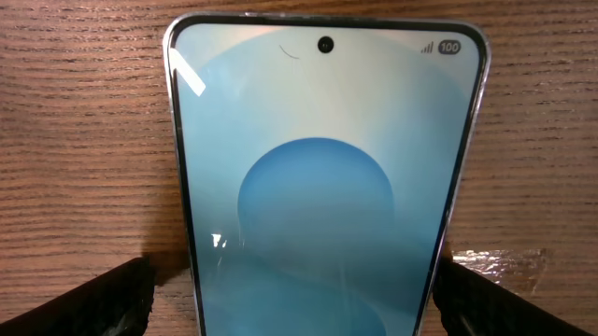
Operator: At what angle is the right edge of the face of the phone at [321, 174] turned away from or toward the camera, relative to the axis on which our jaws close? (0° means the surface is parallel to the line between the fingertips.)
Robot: 0°.
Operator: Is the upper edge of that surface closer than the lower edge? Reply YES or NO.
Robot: YES
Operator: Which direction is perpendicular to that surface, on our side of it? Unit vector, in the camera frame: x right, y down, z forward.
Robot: [-0.01, 0.34, -0.94]
